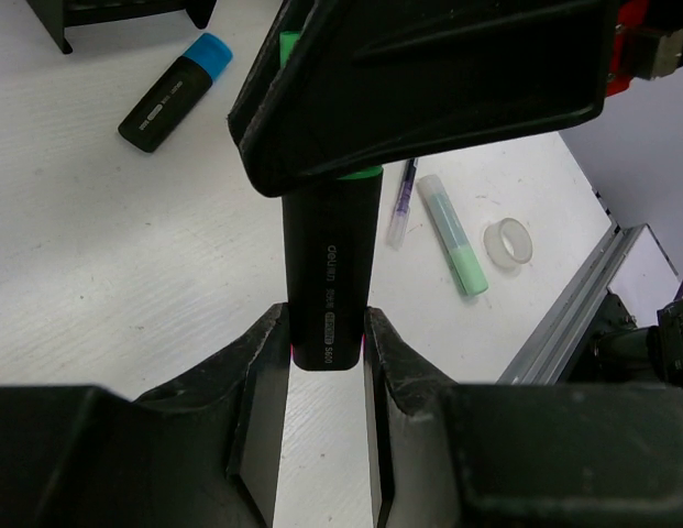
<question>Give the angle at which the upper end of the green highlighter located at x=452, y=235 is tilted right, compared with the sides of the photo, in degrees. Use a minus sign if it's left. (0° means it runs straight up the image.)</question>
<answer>-23</answer>
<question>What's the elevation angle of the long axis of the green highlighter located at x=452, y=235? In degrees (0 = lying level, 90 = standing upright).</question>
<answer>2°</answer>
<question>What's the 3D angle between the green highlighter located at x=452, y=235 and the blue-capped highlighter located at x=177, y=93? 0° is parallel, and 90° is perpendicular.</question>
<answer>48°</answer>
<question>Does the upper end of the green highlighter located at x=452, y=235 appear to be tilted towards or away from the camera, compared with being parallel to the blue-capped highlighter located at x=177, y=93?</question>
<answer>Towards the camera</answer>
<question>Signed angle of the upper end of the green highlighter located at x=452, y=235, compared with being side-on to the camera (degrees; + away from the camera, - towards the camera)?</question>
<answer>7</answer>
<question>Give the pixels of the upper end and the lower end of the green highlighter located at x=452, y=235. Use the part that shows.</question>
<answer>x=427, y=176 and x=477, y=294</answer>
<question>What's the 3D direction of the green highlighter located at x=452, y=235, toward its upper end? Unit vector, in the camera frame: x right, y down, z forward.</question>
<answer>(-0.36, -0.92, 0.15)</answer>
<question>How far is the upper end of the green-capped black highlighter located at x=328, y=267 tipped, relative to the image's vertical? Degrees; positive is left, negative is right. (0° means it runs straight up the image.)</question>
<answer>-2</answer>
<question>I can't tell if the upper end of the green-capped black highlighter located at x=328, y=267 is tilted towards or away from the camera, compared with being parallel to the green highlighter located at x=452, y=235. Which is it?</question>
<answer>Towards the camera</answer>
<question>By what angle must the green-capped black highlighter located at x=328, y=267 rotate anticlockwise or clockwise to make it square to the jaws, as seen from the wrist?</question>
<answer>Turn it anticlockwise by 3°</answer>
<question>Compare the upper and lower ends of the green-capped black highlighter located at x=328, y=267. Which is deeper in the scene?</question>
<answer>The lower end</answer>
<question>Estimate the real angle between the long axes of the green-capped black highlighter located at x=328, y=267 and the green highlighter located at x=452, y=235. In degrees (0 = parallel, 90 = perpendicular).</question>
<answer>43°</answer>
